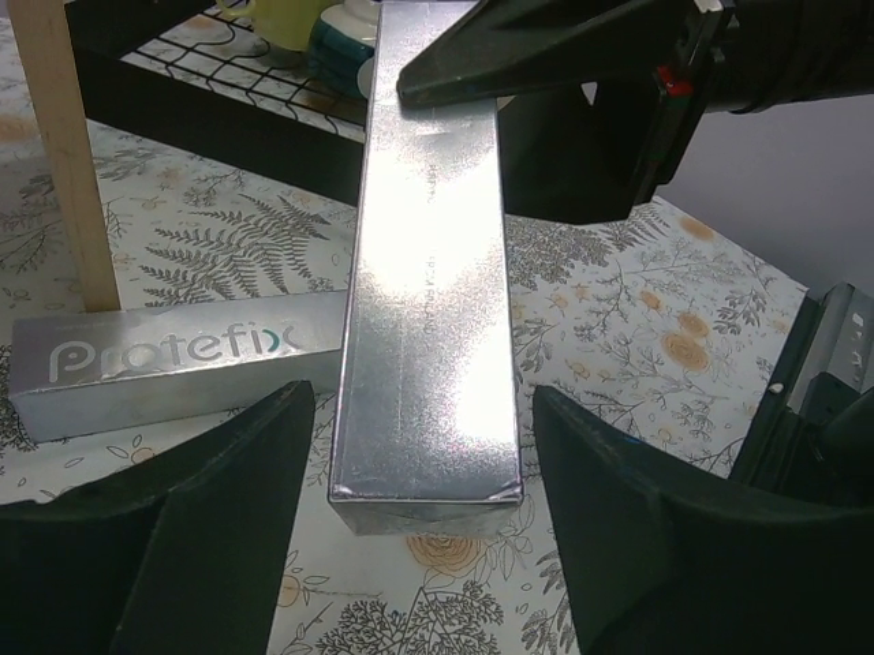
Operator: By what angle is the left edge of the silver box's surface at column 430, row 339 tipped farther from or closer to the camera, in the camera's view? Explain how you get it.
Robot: Normal (right, down, forward): [-0.03, -0.49, -0.87]
Result: Farther by 3 degrees.
